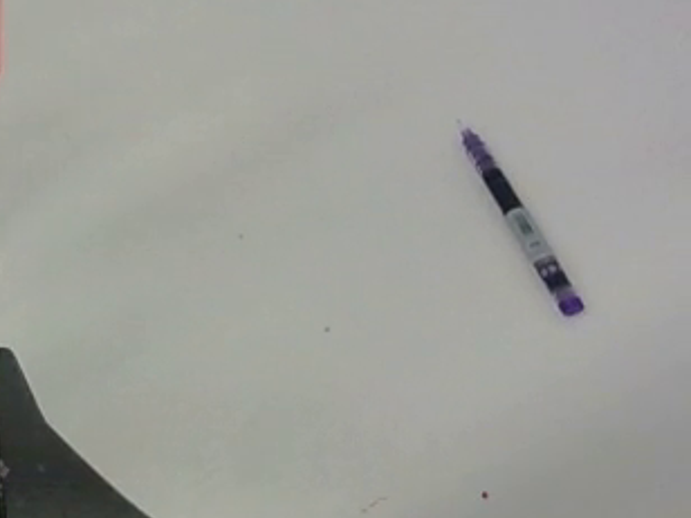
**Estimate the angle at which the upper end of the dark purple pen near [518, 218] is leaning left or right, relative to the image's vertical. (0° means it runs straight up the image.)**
left by 31°

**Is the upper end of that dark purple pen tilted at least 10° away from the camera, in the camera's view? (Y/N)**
Y

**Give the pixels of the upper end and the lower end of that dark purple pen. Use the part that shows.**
[463, 128] and [576, 314]

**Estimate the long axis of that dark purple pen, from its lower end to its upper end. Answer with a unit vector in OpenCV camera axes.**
(-0.32, -0.80, 0.51)

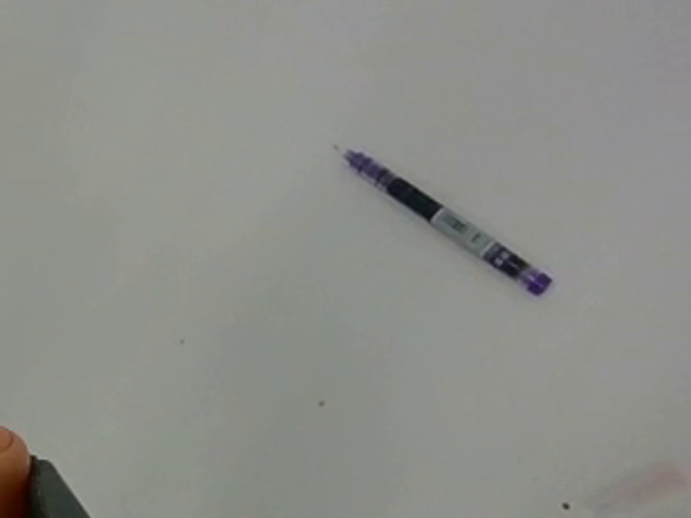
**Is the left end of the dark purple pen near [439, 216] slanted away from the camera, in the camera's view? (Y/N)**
Y

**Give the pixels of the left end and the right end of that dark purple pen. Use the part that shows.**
[338, 148] and [547, 289]

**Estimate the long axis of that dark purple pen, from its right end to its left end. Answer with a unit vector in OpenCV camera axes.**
(-0.72, -0.59, 0.38)

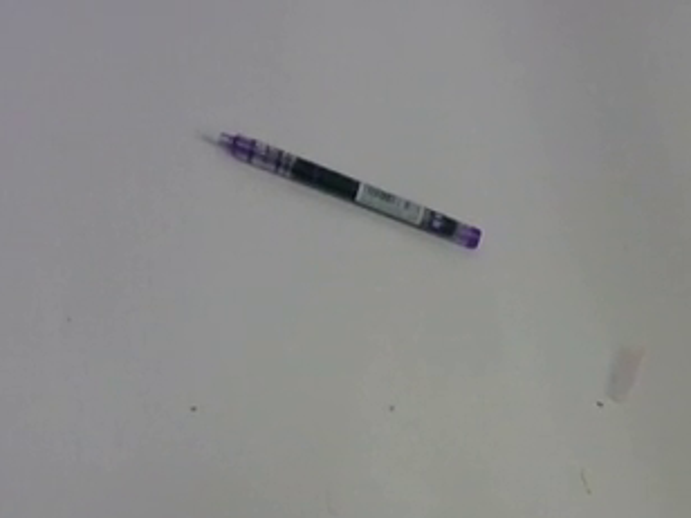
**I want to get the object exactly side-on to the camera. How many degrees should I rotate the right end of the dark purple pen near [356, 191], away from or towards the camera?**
turn it towards the camera by 4°

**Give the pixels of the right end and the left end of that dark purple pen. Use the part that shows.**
[480, 240] and [217, 137]

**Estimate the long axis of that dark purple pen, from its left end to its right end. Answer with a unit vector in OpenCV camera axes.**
(0.95, 0.30, 0.07)

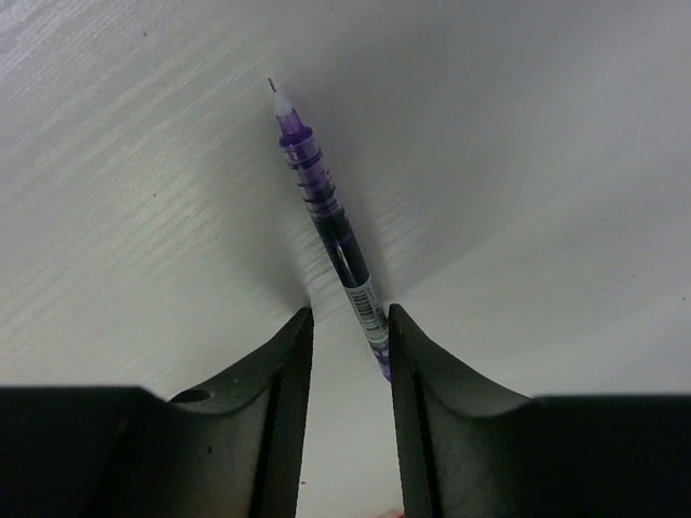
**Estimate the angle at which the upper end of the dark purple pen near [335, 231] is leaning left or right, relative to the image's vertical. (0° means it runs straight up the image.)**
left by 23°

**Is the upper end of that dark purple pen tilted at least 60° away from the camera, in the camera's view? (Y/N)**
N

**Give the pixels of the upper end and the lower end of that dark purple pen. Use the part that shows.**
[270, 78] and [397, 376]

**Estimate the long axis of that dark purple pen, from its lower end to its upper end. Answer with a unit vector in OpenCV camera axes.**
(-0.32, -0.74, -0.60)

